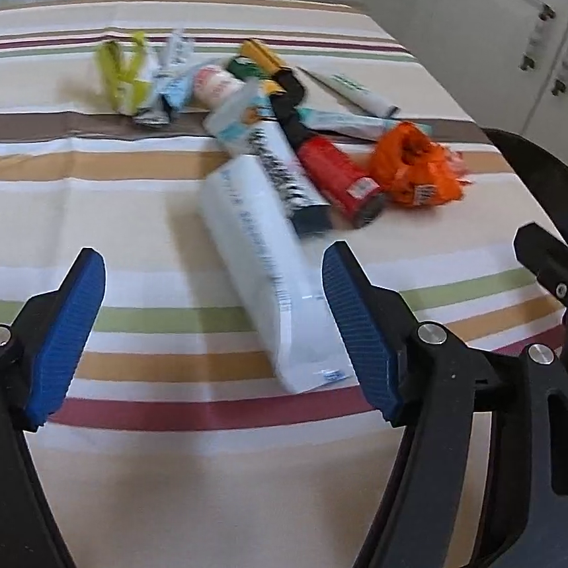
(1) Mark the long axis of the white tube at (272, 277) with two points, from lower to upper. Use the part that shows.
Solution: (322, 389) and (221, 164)
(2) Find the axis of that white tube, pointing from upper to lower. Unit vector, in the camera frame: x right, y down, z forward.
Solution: (0.39, 0.85, -0.37)
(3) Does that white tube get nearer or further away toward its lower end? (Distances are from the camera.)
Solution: nearer
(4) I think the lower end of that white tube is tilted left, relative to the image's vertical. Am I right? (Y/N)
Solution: N
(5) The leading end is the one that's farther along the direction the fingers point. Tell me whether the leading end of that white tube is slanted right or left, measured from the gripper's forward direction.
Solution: left
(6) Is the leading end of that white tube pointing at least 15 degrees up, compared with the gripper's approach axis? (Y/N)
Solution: Y
